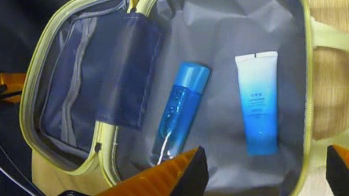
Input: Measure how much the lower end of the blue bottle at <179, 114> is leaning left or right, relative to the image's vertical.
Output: left by 18°
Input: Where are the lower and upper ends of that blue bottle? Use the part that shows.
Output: <163, 165> and <197, 63>
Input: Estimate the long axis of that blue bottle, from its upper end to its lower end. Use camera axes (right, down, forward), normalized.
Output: (-0.31, 0.95, 0.07)
